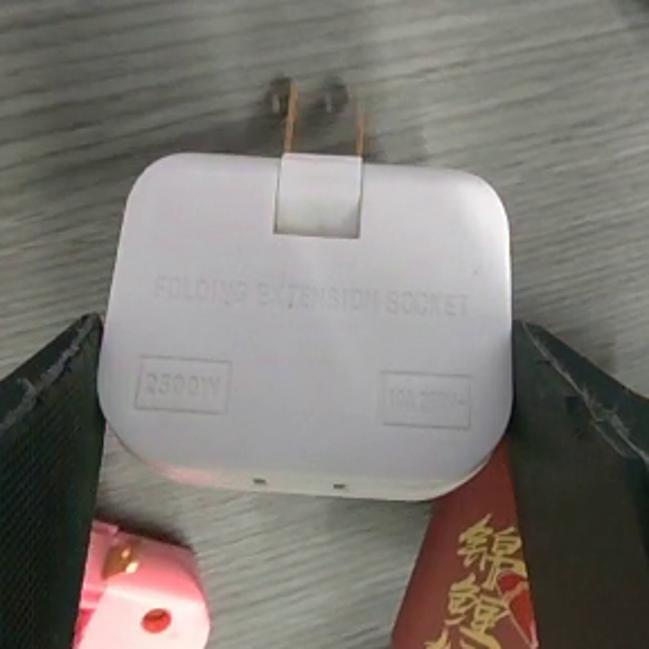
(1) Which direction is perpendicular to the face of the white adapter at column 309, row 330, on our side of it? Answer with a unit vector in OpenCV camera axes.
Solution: [0.03, -0.30, -0.95]
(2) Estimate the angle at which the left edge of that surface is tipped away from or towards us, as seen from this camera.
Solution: 1 deg towards
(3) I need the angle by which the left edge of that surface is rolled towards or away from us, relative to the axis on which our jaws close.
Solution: 2 deg towards
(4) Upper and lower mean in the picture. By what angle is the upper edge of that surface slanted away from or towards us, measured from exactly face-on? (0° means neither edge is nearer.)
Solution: 17 deg away
